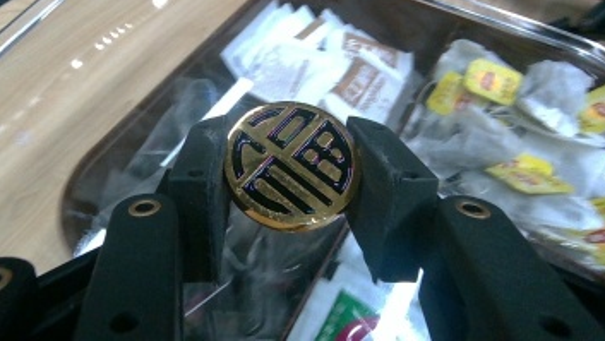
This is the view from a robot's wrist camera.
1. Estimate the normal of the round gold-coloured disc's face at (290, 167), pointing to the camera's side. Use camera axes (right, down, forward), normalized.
[0.10, -0.42, -0.90]
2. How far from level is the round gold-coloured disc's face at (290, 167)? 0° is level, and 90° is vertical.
2 deg.
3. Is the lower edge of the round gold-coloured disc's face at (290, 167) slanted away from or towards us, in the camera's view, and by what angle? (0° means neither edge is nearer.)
26 deg towards.
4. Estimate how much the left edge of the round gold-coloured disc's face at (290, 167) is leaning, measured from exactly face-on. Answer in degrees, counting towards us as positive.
5
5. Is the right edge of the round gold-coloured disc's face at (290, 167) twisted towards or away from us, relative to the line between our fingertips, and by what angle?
1 deg towards.
